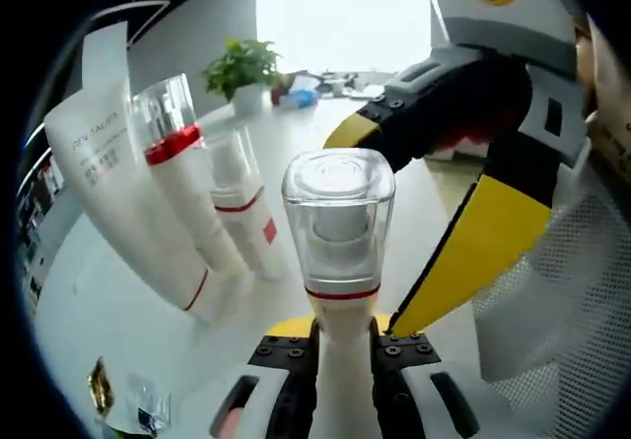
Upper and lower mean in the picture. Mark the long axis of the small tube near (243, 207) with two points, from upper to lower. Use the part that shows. (221, 133) and (273, 279)
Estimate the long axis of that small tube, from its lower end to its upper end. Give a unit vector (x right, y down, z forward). x=-0.13, y=-0.81, z=-0.57
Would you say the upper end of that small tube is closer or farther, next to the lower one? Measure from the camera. closer
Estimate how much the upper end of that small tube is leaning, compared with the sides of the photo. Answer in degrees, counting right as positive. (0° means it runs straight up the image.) -19
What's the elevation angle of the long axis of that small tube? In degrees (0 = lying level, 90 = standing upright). 84 degrees
